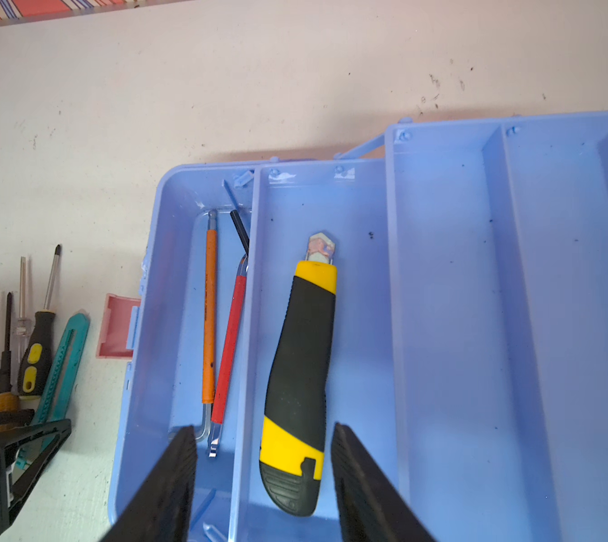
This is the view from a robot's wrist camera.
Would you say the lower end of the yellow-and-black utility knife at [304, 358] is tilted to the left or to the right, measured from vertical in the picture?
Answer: left
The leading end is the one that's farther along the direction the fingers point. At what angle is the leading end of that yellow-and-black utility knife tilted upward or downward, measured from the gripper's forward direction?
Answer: 47 degrees up
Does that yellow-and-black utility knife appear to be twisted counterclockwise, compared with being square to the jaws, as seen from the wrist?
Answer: no
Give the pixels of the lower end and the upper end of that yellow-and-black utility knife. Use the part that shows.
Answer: [279, 510] and [324, 233]
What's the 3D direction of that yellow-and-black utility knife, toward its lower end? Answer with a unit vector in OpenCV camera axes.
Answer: [-0.17, 0.94, -0.30]
